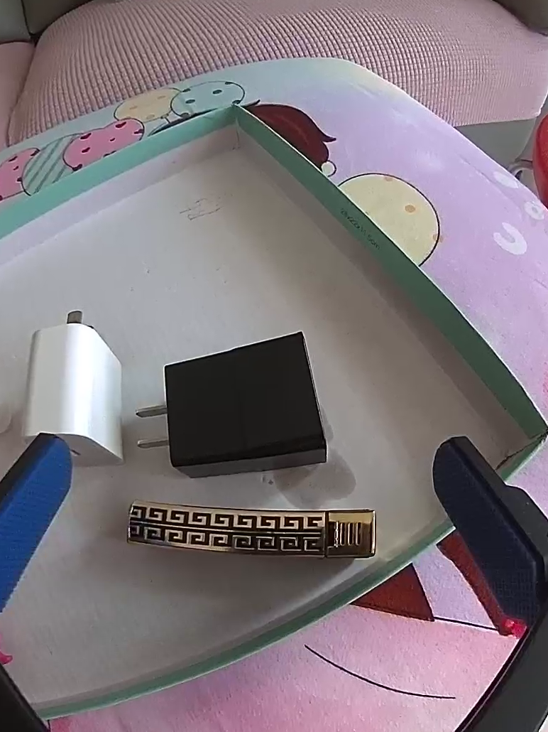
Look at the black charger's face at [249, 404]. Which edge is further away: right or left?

the left edge

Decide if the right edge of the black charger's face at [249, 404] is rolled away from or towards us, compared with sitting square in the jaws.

towards us

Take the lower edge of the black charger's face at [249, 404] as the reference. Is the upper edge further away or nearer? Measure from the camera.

further away

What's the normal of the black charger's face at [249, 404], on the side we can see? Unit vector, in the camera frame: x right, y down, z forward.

(-0.13, -0.35, -0.93)

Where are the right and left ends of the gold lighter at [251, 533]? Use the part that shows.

[376, 534] and [127, 520]

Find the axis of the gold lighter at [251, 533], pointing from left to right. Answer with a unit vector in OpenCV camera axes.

(1.00, 0.01, -0.07)

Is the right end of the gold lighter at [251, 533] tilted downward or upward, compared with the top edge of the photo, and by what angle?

downward by 3 deg

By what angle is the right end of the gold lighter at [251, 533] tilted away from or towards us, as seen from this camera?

towards us by 7 deg

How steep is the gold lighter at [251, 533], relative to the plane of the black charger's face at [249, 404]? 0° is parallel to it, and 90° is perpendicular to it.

4 deg

